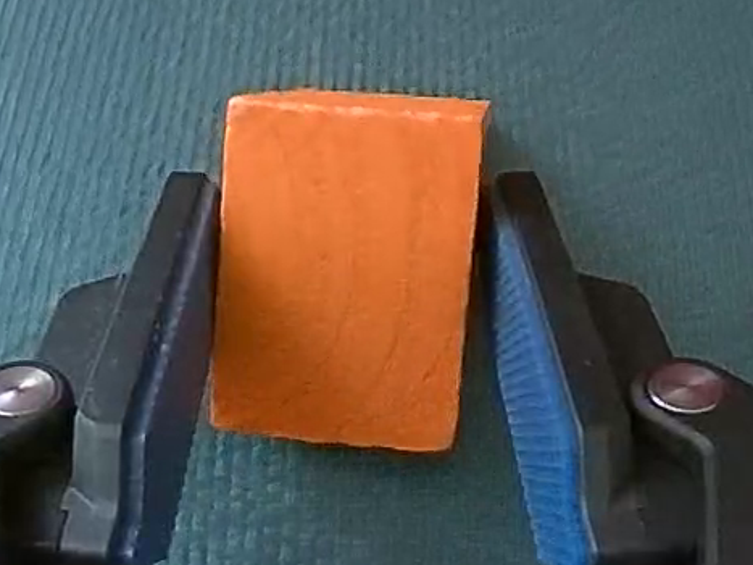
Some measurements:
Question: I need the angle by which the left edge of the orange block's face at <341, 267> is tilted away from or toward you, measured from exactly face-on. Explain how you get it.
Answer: Normal (right, down, forward): (-0.08, 0.25, -0.96)
Result: 7 deg away

